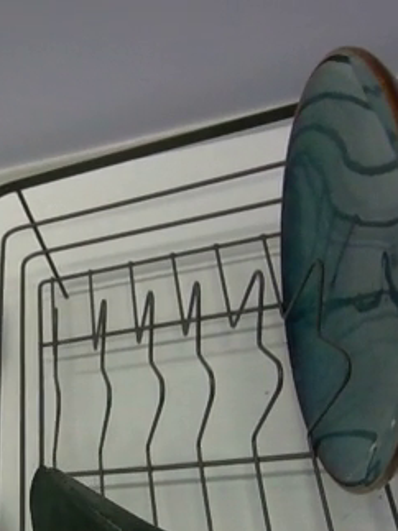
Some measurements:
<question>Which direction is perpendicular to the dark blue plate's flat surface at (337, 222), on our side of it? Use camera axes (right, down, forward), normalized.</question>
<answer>x=-0.96, y=0.22, z=-0.17</answer>
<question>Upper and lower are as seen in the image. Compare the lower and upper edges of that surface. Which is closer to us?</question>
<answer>The upper edge</answer>
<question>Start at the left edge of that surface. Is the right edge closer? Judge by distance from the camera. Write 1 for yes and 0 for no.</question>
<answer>1</answer>
